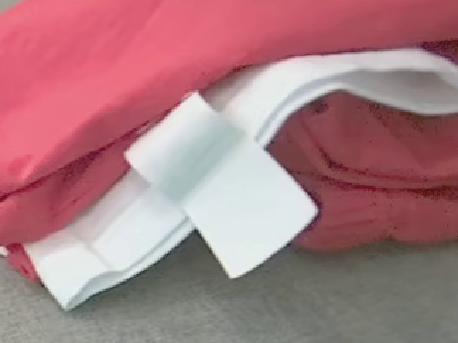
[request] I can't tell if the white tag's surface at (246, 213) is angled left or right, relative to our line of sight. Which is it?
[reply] left
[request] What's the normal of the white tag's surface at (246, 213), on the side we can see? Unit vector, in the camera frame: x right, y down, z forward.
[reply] x=-0.57, y=-0.36, z=-0.74
